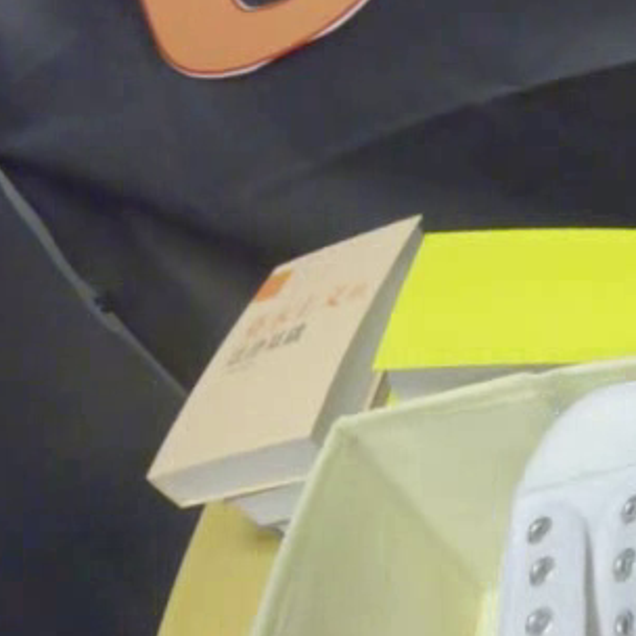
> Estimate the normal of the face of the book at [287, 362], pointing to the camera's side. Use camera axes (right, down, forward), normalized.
(-0.53, -0.74, -0.42)
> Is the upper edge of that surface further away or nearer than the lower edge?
Further away.
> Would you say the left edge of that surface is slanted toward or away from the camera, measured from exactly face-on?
Away.
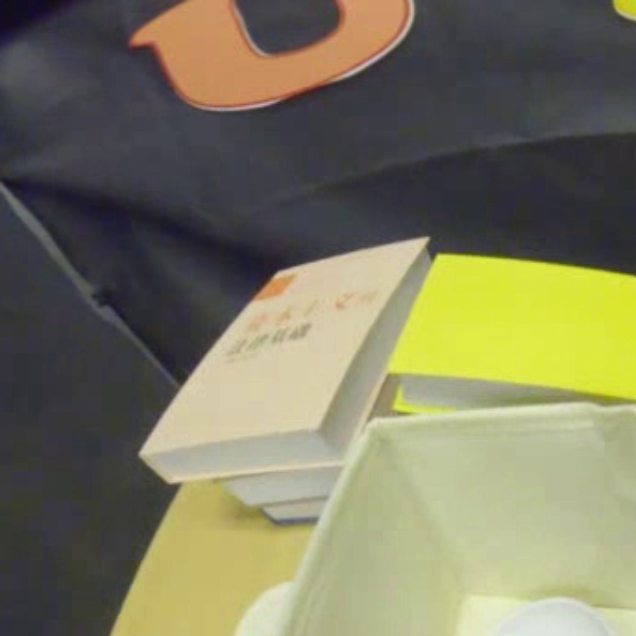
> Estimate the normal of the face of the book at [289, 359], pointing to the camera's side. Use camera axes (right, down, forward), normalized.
(-0.42, -0.79, -0.44)
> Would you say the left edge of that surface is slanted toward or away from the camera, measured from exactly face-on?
Away.
